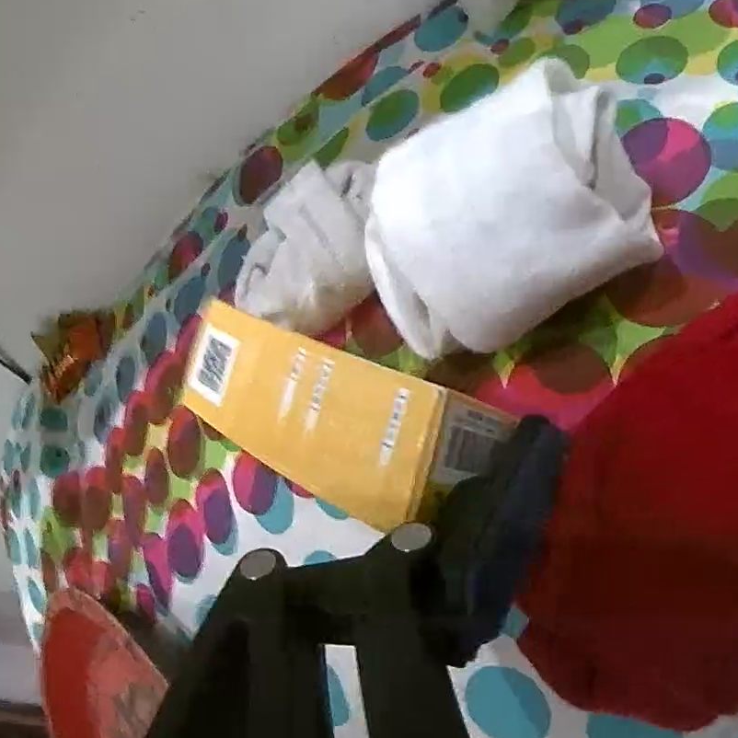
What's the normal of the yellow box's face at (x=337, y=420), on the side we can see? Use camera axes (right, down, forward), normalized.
[-0.61, -0.24, -0.76]
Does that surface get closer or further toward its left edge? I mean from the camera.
Further
